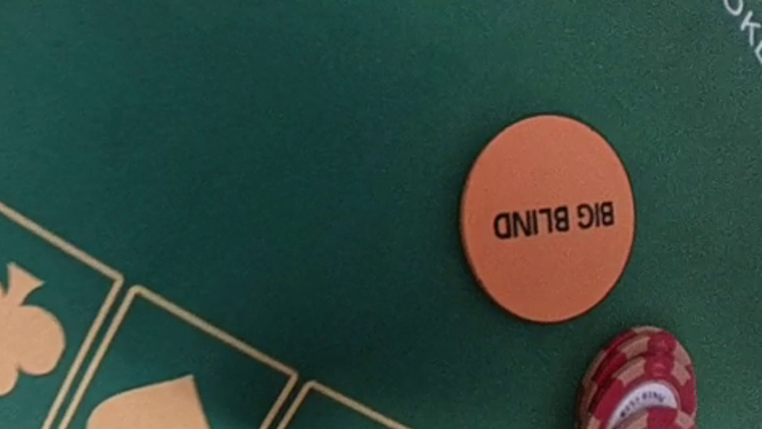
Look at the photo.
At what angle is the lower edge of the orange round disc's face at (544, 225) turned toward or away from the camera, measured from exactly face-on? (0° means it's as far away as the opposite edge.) 0°
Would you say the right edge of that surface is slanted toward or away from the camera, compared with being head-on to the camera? away
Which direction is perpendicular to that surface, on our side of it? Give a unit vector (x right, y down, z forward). x=0.23, y=-0.02, z=-0.97
